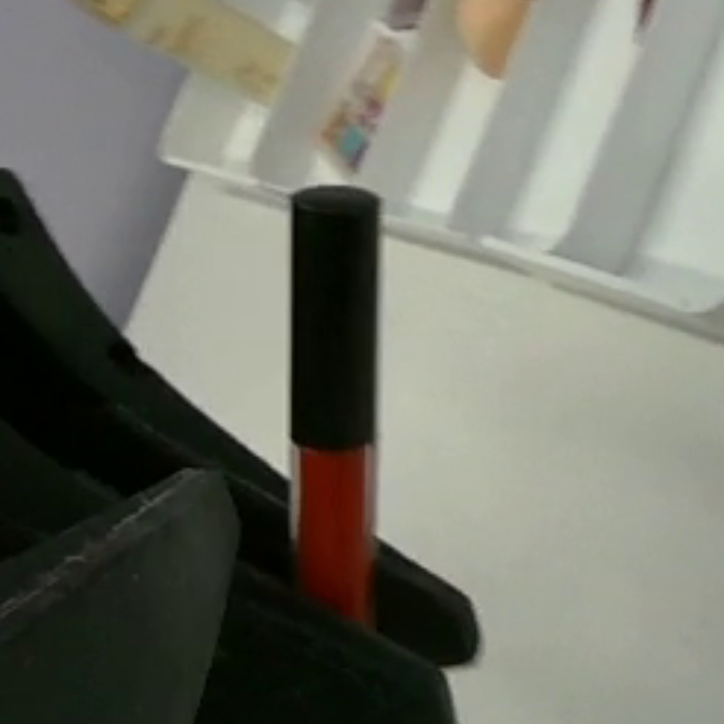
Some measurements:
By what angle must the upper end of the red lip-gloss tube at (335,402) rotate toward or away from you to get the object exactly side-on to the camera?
turn it away from me by 24°
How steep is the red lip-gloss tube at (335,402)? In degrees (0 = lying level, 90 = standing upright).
28°
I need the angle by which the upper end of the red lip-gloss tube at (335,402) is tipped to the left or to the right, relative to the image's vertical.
0°
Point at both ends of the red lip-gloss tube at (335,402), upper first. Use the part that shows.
(336,186) and (334,621)
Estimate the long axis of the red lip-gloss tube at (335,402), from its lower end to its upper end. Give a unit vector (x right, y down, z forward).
x=0.01, y=-0.93, z=-0.36
